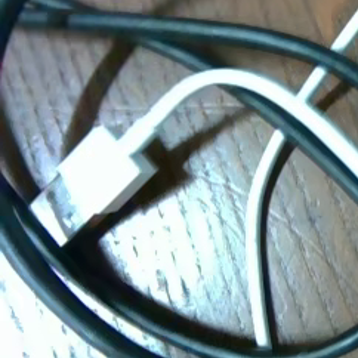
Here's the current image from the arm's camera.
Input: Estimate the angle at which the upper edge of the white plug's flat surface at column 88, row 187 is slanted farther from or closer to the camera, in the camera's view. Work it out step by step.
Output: Normal (right, down, forward): (-0.52, -0.03, -0.85)
Result: 2 degrees farther
